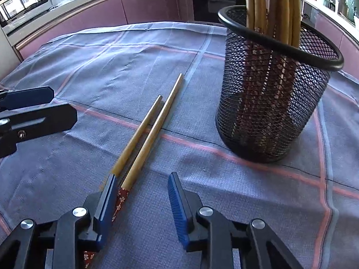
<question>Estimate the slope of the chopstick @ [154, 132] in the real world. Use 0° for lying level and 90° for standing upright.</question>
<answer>1°</answer>
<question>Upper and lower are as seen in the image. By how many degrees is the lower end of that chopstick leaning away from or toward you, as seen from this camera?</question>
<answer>toward by 37°</answer>
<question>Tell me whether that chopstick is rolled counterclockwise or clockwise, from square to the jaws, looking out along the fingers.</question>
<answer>CW</answer>
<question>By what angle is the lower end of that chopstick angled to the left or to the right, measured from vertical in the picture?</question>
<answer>left by 27°</answer>
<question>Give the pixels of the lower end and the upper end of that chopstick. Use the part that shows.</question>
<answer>[124, 190] and [182, 74]</answer>
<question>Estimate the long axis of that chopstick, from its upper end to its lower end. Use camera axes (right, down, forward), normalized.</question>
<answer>(-0.30, 0.76, -0.57)</answer>
